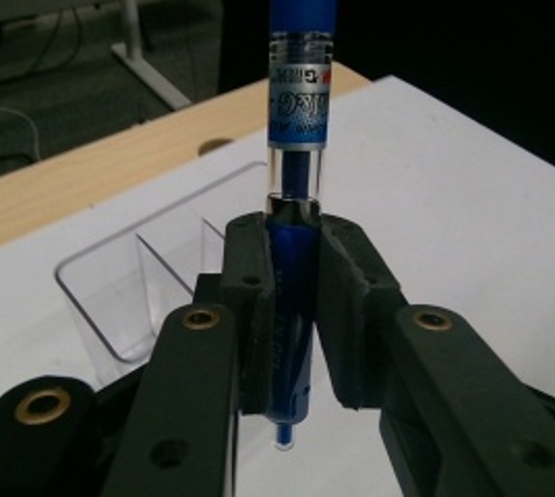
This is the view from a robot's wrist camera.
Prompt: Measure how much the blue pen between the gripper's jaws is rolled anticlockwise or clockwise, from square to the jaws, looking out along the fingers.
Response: Clockwise by 1 degree

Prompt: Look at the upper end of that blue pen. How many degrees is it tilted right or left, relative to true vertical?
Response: Left by 14 degrees

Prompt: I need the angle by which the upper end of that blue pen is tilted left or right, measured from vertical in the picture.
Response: Right by 2 degrees

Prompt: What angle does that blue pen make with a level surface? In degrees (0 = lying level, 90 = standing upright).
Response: 51 degrees

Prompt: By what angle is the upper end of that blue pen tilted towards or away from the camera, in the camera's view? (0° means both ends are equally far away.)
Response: Towards by 11 degrees

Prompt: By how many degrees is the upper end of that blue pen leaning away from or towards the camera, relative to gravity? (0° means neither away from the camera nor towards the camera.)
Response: Away by 38 degrees

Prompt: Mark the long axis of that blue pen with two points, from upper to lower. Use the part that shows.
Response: (301, 0) and (287, 448)

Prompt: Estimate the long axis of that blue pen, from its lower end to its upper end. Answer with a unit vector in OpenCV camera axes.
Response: (0.02, -0.98, -0.19)

